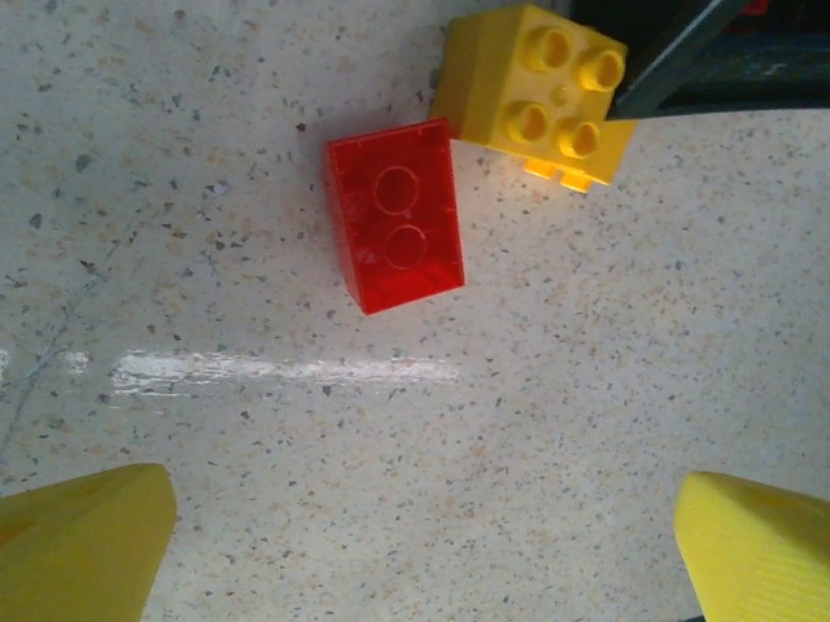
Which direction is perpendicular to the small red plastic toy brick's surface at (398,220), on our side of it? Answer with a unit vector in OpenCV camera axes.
x=0.39, y=0.37, z=-0.84
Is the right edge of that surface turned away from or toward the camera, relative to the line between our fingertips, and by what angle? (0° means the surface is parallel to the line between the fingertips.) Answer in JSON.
{"direction": "away", "degrees": 24}
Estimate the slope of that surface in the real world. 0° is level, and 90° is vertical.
2 deg
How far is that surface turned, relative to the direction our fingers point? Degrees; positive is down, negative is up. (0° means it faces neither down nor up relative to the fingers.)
-3
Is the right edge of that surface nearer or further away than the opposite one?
Further away
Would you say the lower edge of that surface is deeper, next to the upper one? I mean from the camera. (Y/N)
Y
